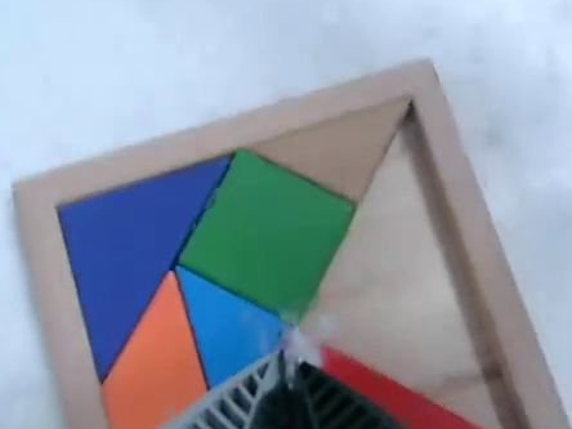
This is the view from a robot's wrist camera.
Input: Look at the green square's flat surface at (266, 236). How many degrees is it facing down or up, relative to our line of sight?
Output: Up by 12°.
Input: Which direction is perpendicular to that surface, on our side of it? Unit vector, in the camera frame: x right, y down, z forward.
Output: (-0.03, -0.25, -0.97)
